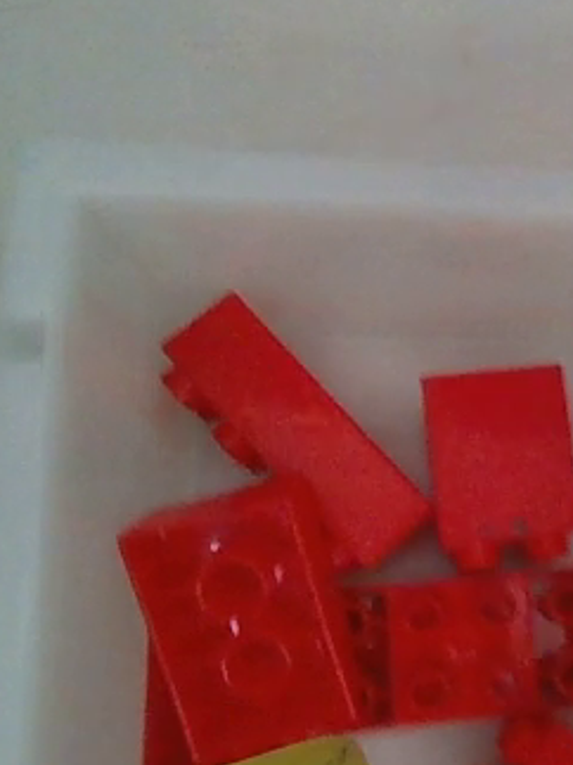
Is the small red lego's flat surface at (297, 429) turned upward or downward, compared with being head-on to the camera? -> Up.
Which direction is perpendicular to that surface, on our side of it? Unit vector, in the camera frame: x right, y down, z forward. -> (-0.16, -0.19, -0.97)
